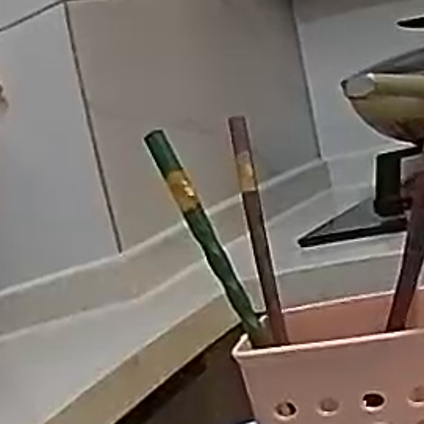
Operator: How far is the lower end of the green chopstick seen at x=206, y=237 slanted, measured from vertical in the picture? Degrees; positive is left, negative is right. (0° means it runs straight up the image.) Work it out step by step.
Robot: Ends: lower x=264, y=345; upper x=150, y=130
Result: -28
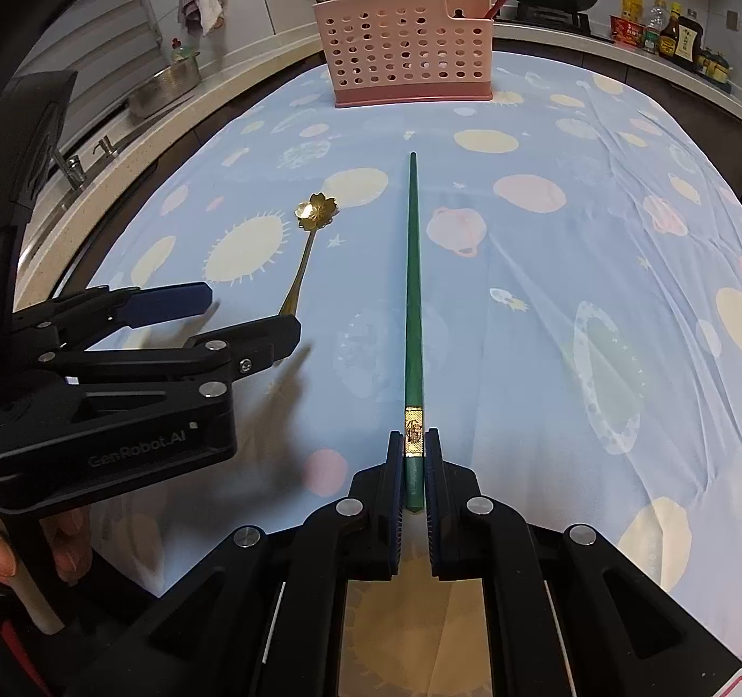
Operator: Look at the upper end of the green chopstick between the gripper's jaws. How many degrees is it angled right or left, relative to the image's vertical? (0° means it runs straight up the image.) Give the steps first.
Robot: Ends: upper x=413, y=153; lower x=414, y=511
Result: 0 degrees
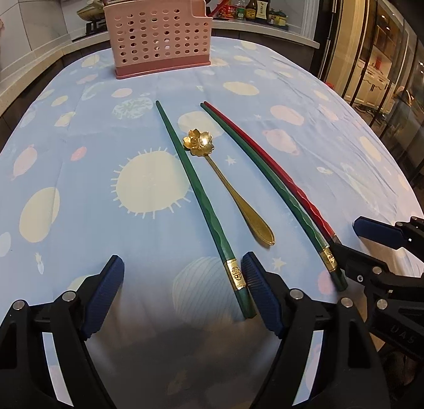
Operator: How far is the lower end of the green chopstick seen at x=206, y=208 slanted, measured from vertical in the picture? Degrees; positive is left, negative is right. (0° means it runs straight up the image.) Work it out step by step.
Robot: Ends: lower x=251, y=317; upper x=156, y=100
Result: -24
